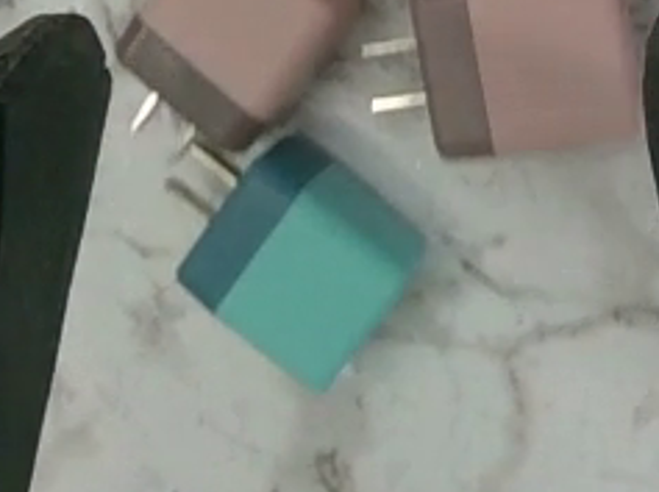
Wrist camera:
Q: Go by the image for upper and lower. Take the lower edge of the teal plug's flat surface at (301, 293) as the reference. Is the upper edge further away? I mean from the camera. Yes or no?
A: no
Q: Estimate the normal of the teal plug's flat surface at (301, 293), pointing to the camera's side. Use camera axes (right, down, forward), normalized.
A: (-0.22, 0.37, -0.90)
